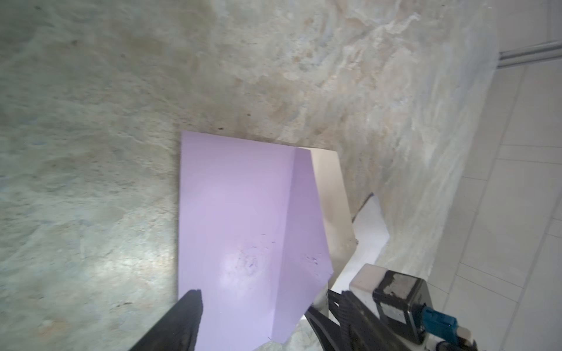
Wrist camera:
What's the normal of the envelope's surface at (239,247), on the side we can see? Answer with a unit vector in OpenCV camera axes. x=0.59, y=0.19, z=-0.79
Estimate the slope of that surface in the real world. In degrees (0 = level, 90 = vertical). 0 degrees
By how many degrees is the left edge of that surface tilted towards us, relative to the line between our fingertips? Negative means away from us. 32
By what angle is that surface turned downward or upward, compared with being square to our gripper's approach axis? Upward by 10 degrees
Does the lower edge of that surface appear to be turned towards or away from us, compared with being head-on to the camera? Away from us
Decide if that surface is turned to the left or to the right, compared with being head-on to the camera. To the right
